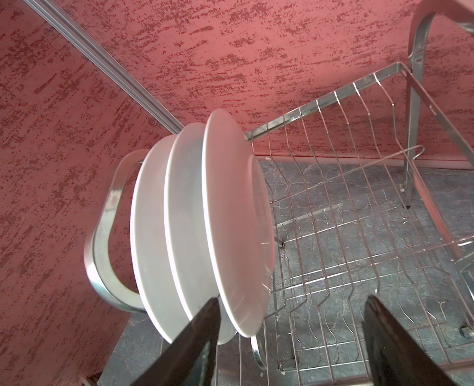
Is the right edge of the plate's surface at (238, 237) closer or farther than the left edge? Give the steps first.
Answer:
Normal (right, down, forward): [0.90, -0.14, -0.41]
Result: Farther.
